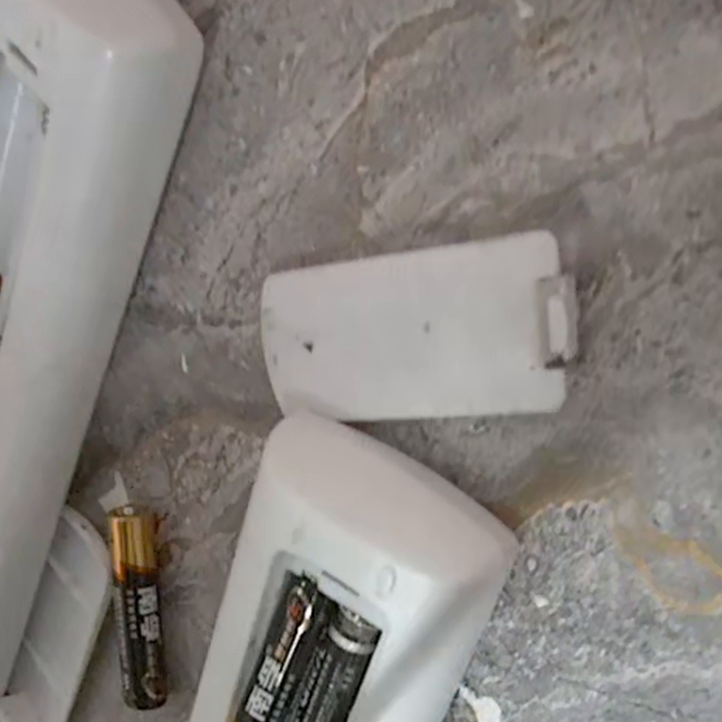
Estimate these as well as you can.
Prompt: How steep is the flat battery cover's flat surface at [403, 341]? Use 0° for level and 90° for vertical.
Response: 10 deg

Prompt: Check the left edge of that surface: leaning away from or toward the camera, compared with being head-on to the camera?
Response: away

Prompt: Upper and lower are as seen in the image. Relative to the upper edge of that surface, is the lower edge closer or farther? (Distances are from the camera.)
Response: farther

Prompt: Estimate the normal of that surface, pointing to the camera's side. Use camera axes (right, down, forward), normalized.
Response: (-0.63, 0.19, -0.75)

